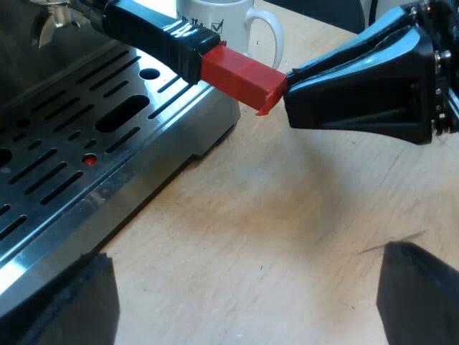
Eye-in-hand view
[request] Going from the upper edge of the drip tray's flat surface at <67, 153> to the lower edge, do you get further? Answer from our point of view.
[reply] Nope.
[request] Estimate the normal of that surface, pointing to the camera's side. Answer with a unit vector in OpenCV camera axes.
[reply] (0.08, -0.69, -0.72)
